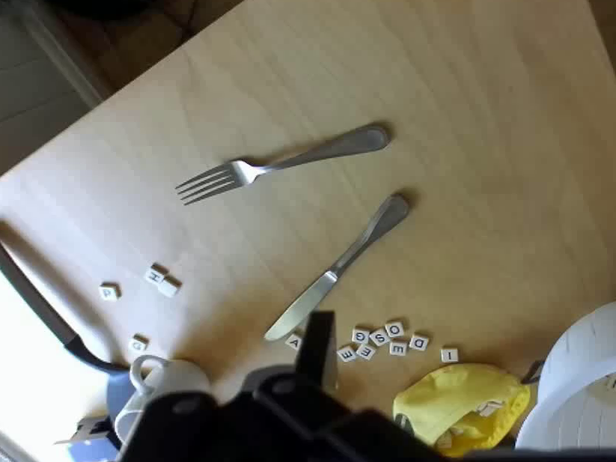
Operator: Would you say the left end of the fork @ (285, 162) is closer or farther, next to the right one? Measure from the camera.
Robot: farther
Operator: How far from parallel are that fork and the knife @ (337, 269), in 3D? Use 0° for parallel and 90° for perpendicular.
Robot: 33 degrees
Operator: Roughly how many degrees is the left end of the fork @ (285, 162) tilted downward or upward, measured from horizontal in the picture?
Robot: downward by 16 degrees
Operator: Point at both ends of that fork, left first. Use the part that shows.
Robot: (177, 192) and (388, 133)
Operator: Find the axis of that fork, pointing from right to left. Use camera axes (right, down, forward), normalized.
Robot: x=-0.89, y=0.22, z=0.39
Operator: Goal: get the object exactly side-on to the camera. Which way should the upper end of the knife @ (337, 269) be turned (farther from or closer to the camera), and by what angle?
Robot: turn it farther from the camera by 33 degrees
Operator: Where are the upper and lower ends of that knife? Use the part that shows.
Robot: (405, 199) and (268, 341)
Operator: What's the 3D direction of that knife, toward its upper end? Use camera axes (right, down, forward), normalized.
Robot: x=0.56, y=-0.65, z=-0.52
